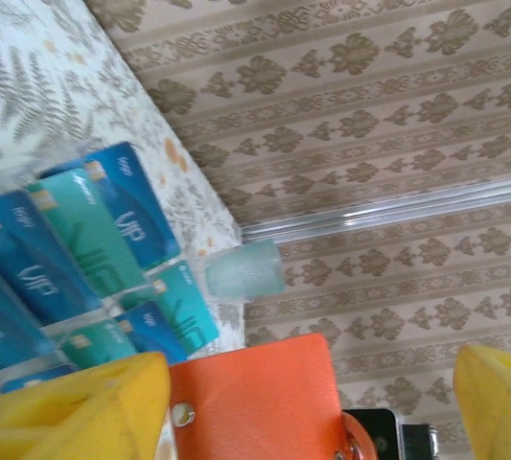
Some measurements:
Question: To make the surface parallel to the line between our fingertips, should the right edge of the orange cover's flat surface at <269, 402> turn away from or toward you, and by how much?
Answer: turn it 44 degrees toward me

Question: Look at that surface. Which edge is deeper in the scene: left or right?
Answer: the right edge

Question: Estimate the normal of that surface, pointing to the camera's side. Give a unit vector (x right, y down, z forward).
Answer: x=0.60, y=-0.35, z=-0.72

